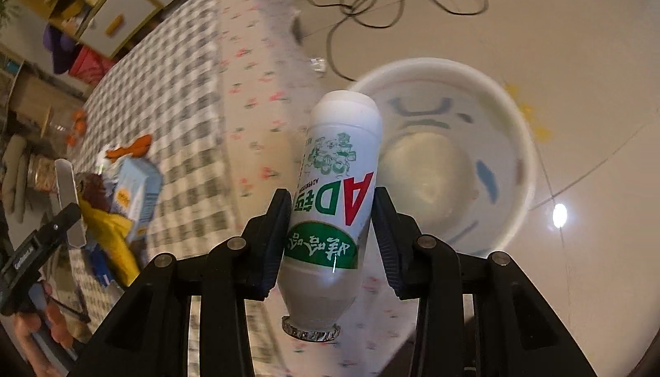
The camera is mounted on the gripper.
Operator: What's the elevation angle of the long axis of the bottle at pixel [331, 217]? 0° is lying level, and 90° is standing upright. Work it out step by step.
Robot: Ends: lower [307, 341]; upper [353, 91]
Axis, upper to lower (right, down, forward): [-0.18, 0.95, -0.26]
Up: [-0.31, -0.08, -0.95]
Result: 13°.
